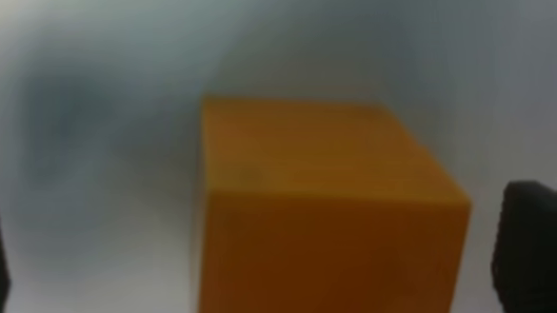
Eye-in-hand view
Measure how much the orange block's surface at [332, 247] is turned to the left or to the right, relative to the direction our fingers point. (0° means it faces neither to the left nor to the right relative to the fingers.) To the right by 4 deg.
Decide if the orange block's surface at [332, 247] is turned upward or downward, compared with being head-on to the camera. Downward.
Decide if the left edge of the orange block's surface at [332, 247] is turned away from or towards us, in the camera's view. Towards us.
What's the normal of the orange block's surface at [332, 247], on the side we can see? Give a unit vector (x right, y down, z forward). x=0.15, y=0.36, z=-0.92
